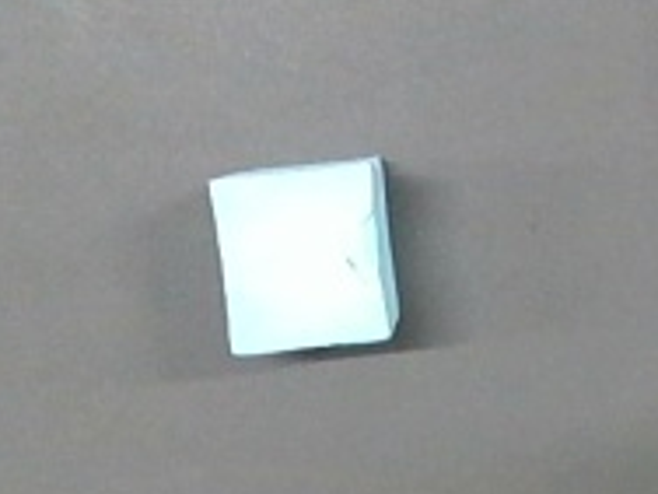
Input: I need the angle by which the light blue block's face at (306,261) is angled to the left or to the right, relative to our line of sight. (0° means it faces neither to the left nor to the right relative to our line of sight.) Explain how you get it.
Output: Normal (right, down, forward): x=-0.13, y=0.09, z=-0.99
Result: Left by 8 degrees
